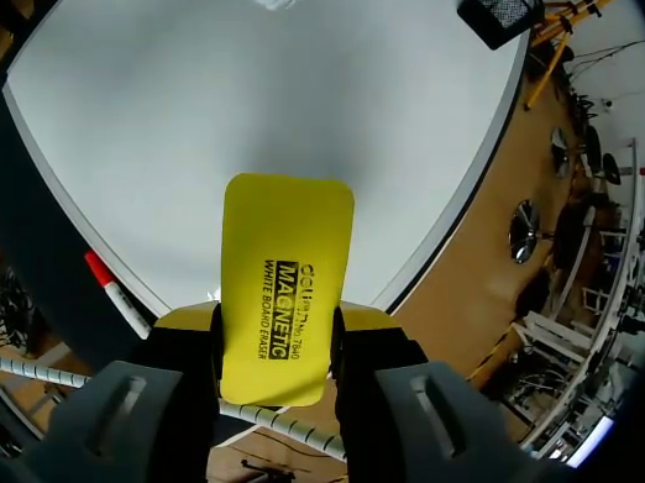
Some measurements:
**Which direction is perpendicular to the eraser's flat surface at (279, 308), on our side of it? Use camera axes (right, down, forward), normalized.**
x=0.26, y=0.14, z=-0.96

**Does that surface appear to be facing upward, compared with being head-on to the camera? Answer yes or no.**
No

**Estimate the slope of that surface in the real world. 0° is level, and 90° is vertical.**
5 degrees

